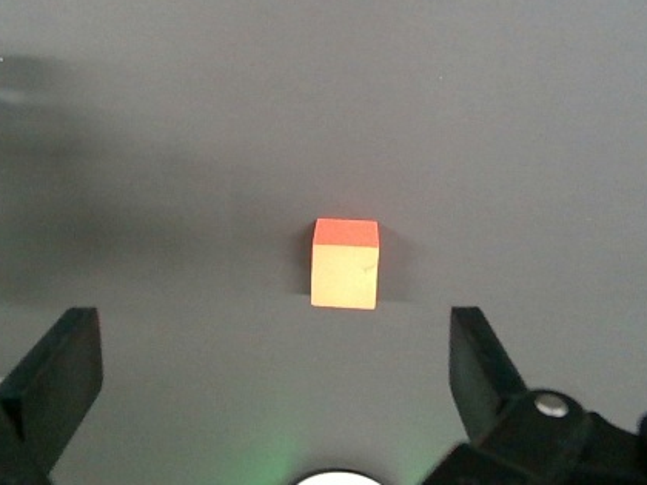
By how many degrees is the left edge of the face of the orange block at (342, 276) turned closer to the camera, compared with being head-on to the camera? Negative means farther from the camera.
5
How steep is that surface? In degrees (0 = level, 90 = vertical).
6 deg
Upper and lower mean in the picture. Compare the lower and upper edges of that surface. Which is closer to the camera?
upper
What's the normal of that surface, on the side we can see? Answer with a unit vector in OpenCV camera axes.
(0.05, 0.41, -0.91)
